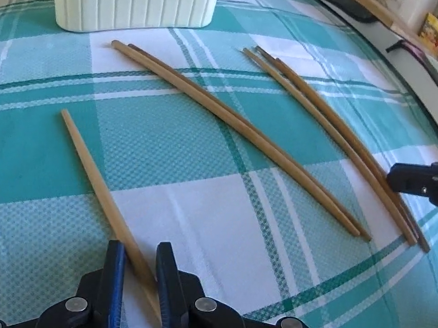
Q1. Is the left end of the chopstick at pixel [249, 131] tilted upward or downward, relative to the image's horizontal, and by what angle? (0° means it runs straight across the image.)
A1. upward by 38 degrees

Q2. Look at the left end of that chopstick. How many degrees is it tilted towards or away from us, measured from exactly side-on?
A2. away from us by 11 degrees

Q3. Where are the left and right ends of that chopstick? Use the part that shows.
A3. [113, 40] and [367, 242]

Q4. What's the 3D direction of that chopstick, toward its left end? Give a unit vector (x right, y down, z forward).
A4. (-0.76, -0.63, 0.15)

